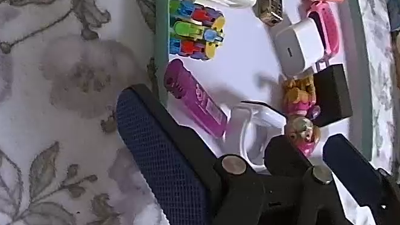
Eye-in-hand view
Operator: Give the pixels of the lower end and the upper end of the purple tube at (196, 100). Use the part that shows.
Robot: (226, 134) and (165, 66)
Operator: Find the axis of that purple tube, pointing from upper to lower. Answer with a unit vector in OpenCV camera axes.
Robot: (0.46, 0.47, 0.75)
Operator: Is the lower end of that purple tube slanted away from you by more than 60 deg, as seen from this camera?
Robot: no
